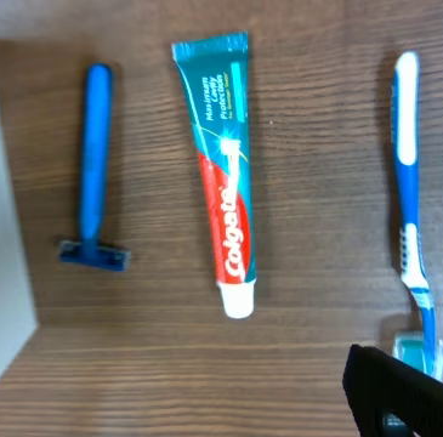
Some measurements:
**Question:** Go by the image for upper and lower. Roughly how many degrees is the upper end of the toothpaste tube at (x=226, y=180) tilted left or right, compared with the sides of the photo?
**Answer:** 6° left

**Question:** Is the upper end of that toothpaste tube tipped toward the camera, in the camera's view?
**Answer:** yes

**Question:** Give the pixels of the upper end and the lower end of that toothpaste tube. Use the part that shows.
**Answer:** (x=211, y=37) and (x=240, y=317)

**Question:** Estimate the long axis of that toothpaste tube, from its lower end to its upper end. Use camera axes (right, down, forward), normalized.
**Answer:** x=-0.10, y=-0.95, z=-0.28

